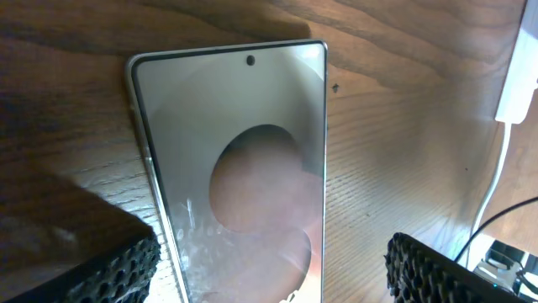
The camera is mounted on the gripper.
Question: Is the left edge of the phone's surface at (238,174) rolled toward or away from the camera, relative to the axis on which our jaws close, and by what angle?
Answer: 38 degrees toward.

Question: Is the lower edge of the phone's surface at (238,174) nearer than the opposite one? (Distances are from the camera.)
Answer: No.

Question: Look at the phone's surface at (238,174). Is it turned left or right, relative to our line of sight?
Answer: Right.

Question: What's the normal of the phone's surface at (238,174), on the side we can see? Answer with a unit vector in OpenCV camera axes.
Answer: (0.61, 0.26, -0.75)

